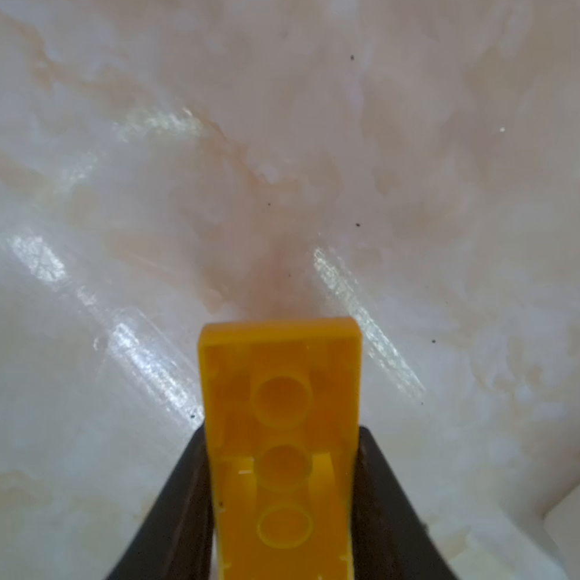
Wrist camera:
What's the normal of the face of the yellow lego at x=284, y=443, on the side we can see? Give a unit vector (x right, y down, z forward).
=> x=0.05, y=0.40, z=-0.91
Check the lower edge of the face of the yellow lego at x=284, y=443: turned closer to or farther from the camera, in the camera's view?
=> Farther
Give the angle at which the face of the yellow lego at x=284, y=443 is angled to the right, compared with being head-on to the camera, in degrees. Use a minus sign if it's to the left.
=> 3
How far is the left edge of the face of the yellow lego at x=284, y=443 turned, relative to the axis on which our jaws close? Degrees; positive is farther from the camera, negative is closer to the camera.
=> -1
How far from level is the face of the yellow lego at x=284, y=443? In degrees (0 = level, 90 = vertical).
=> 5°
